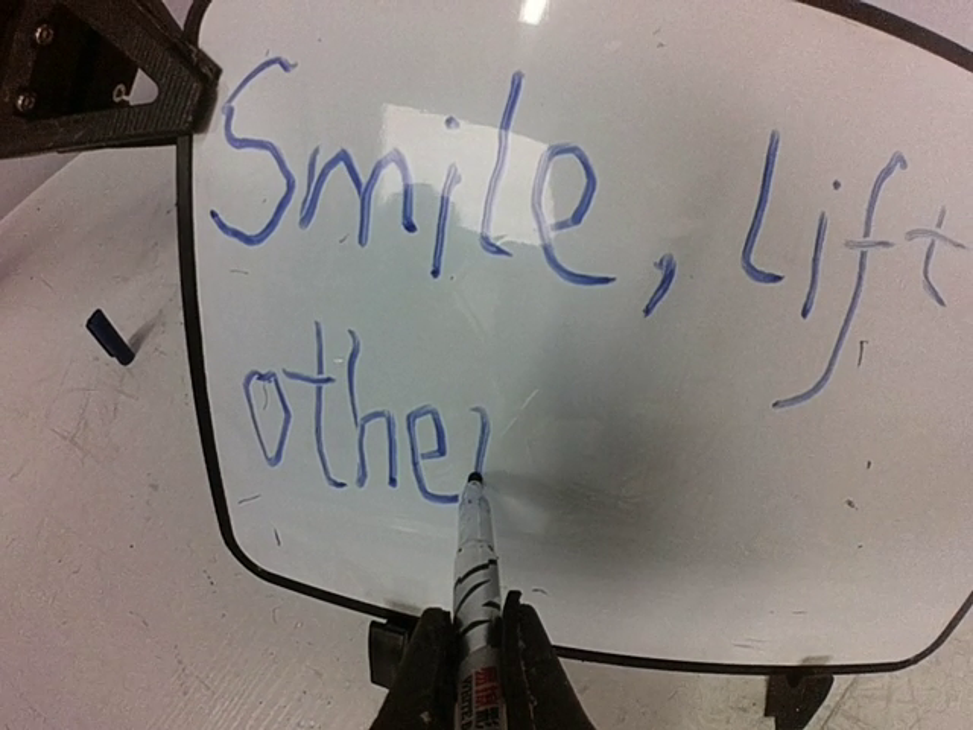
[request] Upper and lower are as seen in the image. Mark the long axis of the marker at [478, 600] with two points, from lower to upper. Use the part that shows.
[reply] [481, 729] and [475, 472]
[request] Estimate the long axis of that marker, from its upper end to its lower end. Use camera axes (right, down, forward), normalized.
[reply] (0.03, 0.28, -0.96)
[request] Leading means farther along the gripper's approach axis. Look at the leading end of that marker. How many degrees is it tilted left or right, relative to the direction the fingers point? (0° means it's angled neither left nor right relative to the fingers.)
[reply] 0 degrees
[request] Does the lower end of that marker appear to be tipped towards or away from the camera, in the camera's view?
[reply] towards
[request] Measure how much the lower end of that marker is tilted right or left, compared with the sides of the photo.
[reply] right by 1 degree
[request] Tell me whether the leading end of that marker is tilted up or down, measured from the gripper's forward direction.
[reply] down
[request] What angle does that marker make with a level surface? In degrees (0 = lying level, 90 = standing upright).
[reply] 38 degrees
